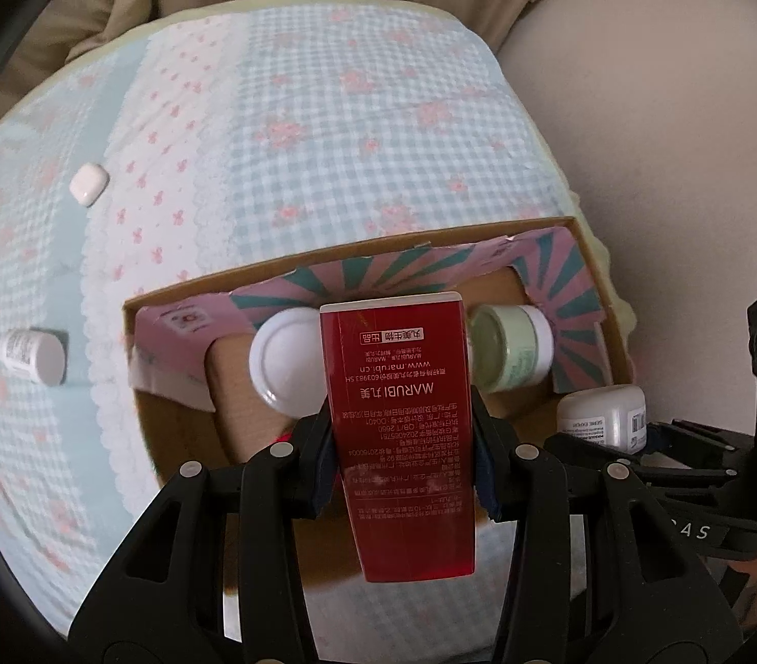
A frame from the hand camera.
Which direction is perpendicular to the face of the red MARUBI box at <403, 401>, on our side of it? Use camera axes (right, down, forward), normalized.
(-0.06, -0.01, -1.00)
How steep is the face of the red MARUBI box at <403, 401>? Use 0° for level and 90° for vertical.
16°
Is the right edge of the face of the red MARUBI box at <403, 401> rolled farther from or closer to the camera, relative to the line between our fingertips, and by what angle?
1° farther from the camera
